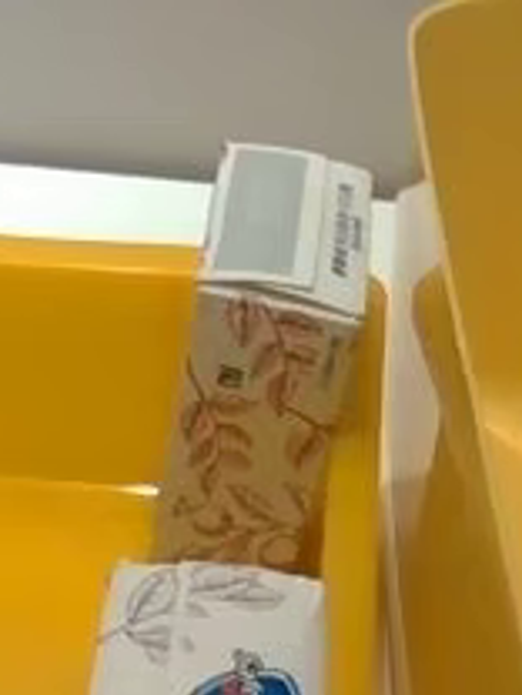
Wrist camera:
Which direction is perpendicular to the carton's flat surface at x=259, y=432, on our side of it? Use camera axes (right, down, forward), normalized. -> x=-0.09, y=0.54, z=-0.84
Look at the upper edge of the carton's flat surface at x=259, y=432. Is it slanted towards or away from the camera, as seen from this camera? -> Towards.
